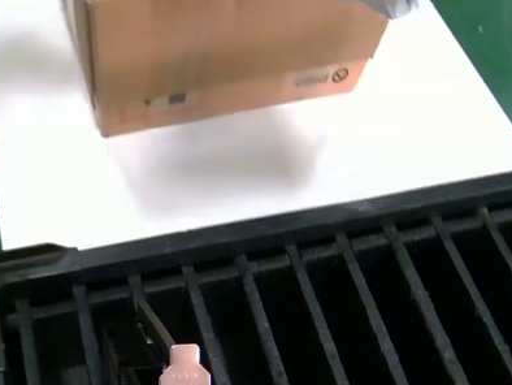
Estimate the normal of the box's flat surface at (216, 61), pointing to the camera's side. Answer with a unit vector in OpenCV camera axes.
[0.34, 0.81, -0.49]
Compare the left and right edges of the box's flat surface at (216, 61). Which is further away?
the right edge
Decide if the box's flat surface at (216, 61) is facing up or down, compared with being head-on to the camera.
down
